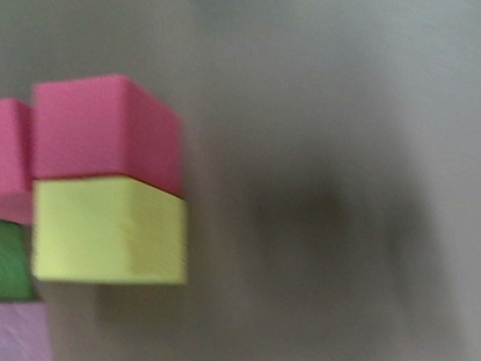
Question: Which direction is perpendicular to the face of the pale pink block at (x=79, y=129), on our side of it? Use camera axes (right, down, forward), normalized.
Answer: (-0.42, -0.26, -0.87)

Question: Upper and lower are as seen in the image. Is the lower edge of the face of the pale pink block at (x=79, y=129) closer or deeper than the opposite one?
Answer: Closer

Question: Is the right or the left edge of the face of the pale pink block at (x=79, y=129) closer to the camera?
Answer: Right

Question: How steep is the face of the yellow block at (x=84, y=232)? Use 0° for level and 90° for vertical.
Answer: 2°

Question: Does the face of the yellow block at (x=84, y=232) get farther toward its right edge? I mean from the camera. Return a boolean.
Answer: False

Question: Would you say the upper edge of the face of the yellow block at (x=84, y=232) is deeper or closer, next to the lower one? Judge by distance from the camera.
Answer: Deeper

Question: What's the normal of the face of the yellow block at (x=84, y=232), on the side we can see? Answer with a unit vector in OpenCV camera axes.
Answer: (-0.39, -0.29, -0.88)

